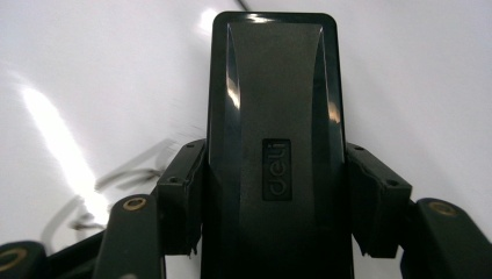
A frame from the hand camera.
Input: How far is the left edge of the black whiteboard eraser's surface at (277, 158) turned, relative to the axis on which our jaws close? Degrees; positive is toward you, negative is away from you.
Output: -1
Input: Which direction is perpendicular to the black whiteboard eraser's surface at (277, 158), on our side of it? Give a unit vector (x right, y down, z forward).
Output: x=-0.01, y=-0.21, z=-0.98
